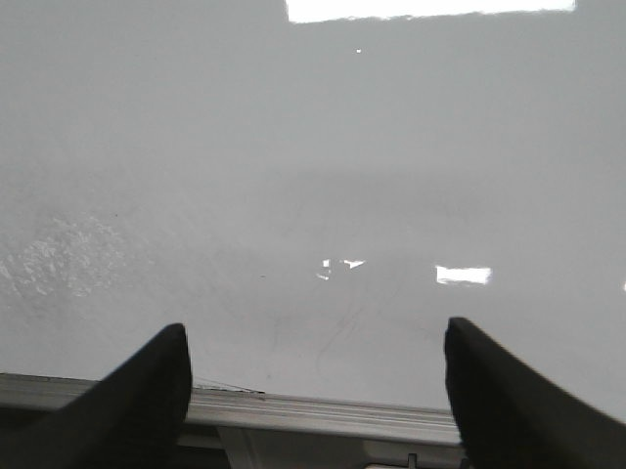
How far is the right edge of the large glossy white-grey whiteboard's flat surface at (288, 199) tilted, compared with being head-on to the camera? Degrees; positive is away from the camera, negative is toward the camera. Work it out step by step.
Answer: Normal (right, down, forward): (-0.17, 0.03, -0.99)
Result: -13
